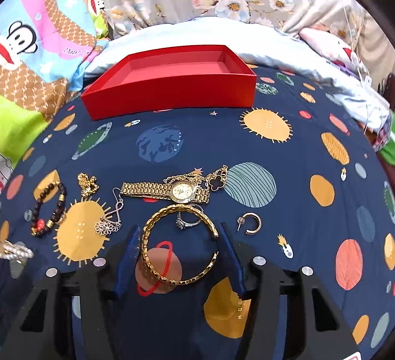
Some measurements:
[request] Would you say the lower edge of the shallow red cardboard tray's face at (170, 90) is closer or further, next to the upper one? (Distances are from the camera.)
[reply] Further
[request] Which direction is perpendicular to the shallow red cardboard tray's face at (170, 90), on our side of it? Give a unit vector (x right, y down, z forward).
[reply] x=0.00, y=0.84, z=-0.55
